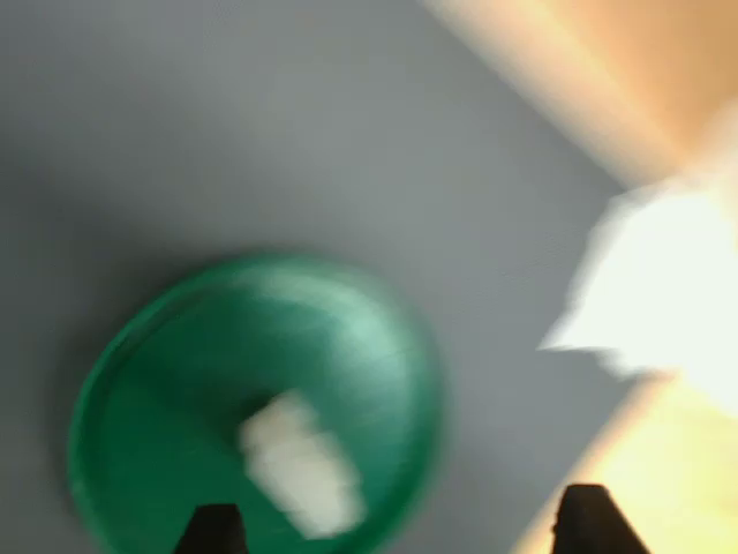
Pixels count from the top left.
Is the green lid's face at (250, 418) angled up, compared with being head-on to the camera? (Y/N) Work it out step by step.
Normal (right, down, forward): (0.25, 0.24, -0.94)
Result: N
